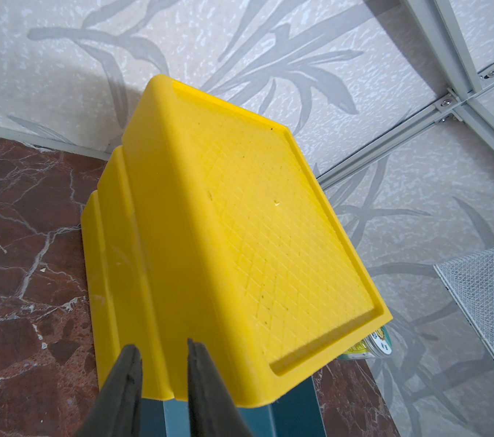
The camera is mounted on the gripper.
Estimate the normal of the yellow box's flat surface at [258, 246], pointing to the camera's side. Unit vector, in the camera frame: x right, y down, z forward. x=0.72, y=-0.46, z=-0.52
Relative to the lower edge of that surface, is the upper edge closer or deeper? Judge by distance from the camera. deeper
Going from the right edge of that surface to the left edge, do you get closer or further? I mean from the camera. closer
